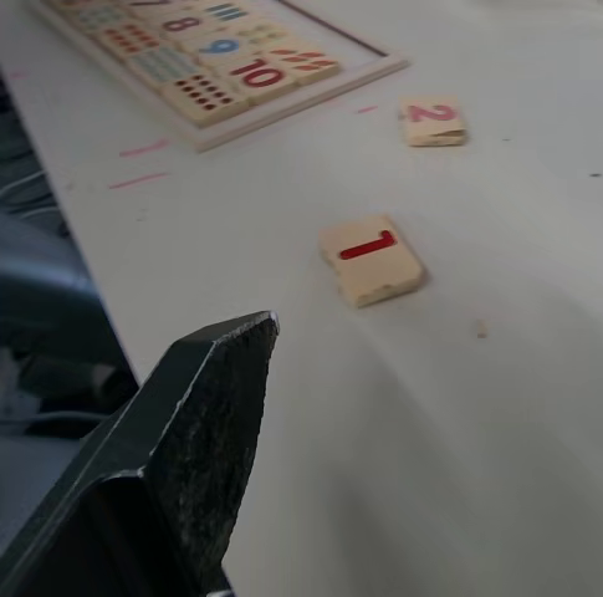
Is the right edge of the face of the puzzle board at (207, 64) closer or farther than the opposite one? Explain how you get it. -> Normal (right, down, forward): (-0.10, -0.61, -0.79)
Result: closer
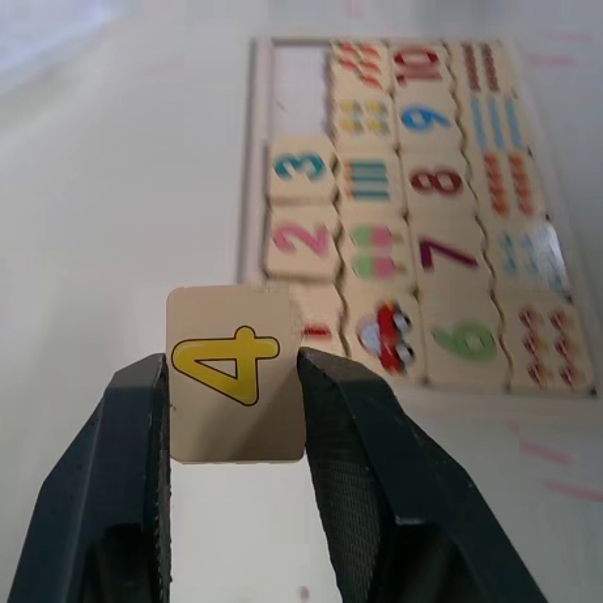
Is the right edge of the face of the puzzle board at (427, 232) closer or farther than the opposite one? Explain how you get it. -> Normal (right, down, forward): (0.14, -0.47, -0.87)
Result: farther
